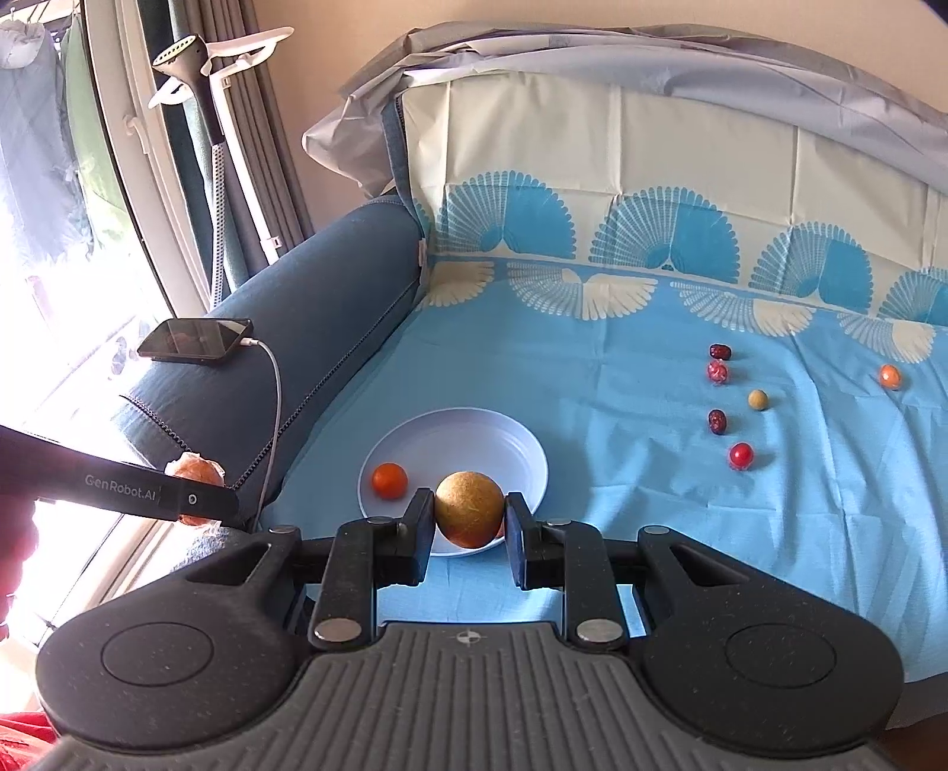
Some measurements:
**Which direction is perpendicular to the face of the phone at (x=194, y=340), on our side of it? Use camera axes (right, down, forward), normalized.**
[0.01, -0.73, -0.68]

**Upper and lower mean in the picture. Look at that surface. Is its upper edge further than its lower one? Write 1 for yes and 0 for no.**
1

